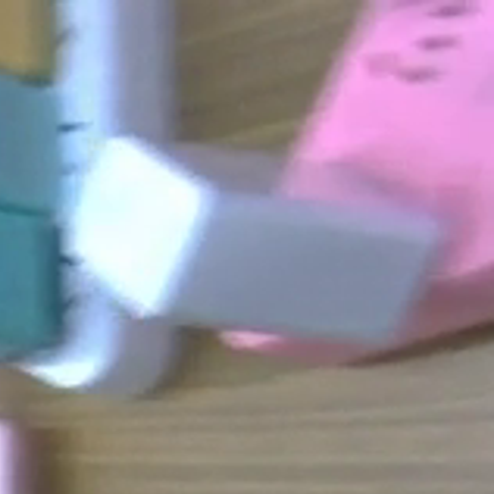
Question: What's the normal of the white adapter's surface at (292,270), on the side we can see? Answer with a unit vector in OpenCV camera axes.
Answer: (0.38, 0.45, -0.81)

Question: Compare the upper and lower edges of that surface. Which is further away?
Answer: lower

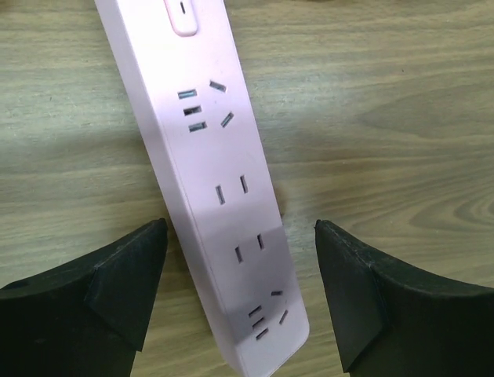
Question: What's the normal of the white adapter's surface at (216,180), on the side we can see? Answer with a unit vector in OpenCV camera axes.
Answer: (0.53, 0.04, -0.85)

